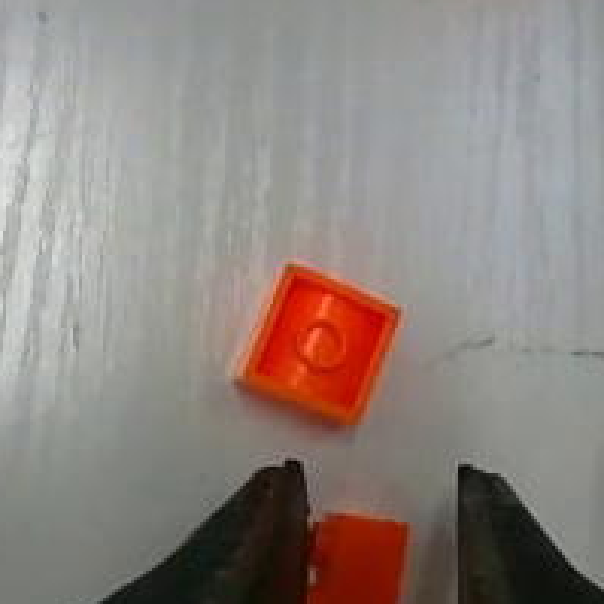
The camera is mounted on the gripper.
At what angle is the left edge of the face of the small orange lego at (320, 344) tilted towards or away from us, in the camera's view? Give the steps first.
Normal (right, down, forward): (-0.01, -0.11, -0.99)
Result: 0°
